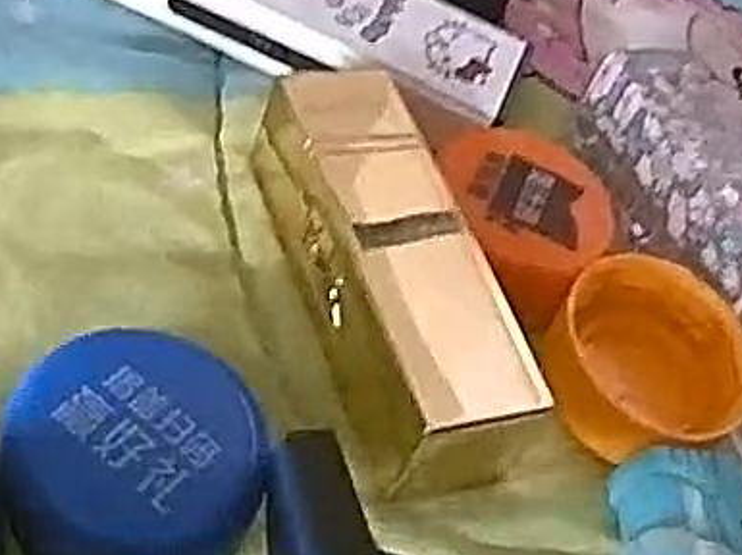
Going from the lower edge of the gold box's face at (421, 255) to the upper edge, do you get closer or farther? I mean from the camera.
Farther.
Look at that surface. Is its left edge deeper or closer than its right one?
Closer.
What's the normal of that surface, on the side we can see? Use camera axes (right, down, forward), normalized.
x=0.27, y=-0.60, z=-0.75
